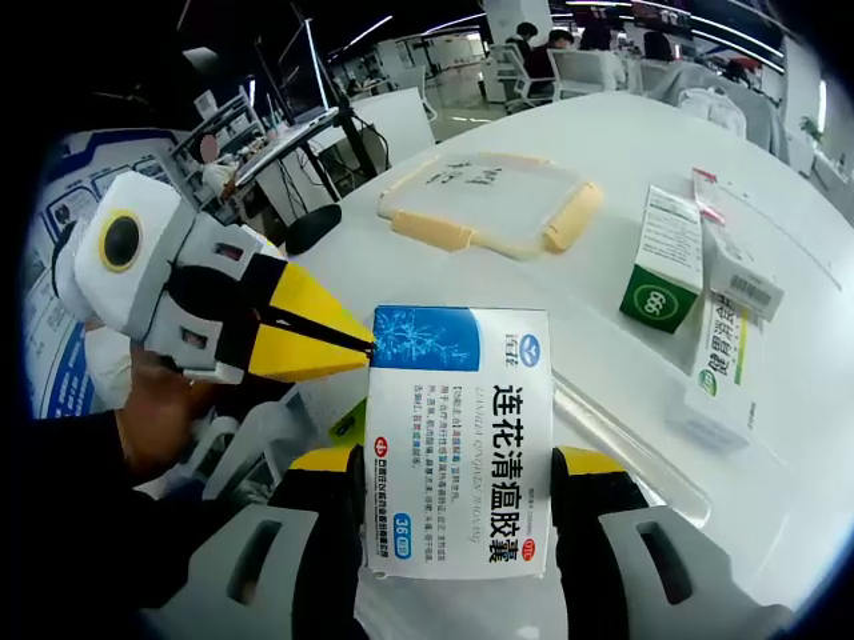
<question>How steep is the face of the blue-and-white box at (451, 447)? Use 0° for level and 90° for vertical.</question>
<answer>19°.</answer>
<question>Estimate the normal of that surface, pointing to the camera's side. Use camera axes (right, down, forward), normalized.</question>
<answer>x=-0.07, y=-0.39, z=-0.92</answer>
